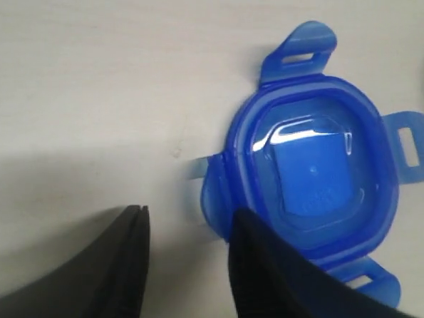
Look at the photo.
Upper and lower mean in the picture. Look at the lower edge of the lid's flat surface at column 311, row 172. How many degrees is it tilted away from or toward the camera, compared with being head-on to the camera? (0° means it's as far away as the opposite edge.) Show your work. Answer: Normal (right, down, forward): [0.35, -0.07, -0.93]
Result: Toward the camera by 3 degrees.
